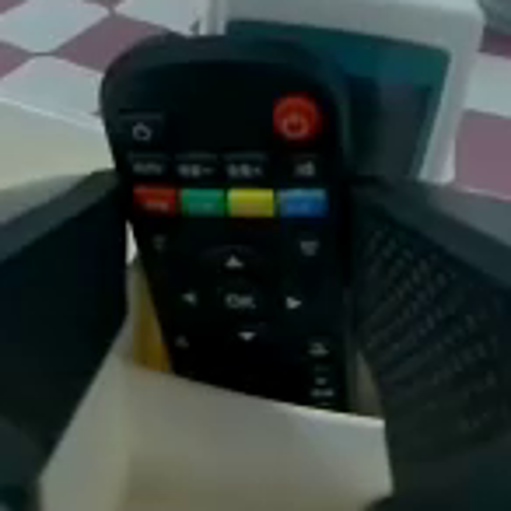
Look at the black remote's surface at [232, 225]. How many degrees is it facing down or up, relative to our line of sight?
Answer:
41 degrees down
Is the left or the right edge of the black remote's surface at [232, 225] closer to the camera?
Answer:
Right
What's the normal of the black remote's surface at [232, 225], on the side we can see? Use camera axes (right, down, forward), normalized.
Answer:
[-0.10, 0.68, -0.72]
